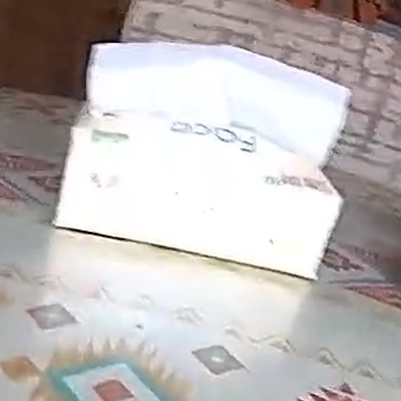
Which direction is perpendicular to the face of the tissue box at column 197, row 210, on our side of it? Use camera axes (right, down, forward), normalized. (0.08, 0.30, -0.95)
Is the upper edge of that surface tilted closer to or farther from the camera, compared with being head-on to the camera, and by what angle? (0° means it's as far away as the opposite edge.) closer by 19 deg
